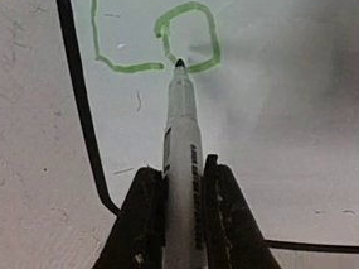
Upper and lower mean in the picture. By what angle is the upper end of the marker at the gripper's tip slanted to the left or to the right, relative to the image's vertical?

1° left

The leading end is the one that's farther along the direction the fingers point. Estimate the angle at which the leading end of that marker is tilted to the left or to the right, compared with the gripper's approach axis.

0°

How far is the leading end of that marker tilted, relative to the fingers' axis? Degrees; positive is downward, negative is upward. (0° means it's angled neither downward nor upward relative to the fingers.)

14

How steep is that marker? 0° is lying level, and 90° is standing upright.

40°

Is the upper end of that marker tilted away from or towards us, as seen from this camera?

Away

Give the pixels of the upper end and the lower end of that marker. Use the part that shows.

(182, 59) and (185, 268)

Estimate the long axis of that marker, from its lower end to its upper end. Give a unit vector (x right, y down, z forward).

[0.00, -0.56, 0.83]

